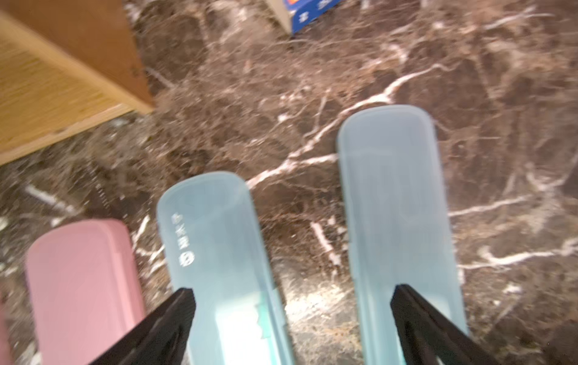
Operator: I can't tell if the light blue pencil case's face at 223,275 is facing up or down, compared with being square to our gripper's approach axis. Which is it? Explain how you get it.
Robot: Normal (right, down, forward): (-0.04, -0.10, -0.99)
Fingers: (0.01, -0.44, 0.90)
Result: up
